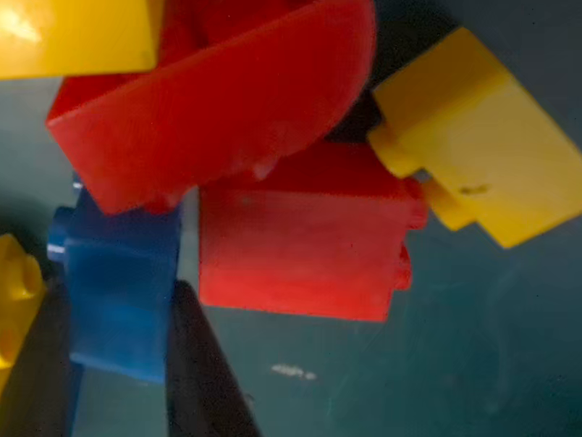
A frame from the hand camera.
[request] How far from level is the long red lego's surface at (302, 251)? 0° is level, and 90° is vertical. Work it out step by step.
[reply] Normal (right, down, forward): (0.14, 0.70, -0.70)
Up: (0.13, 0.69, -0.71)
Result: 1°
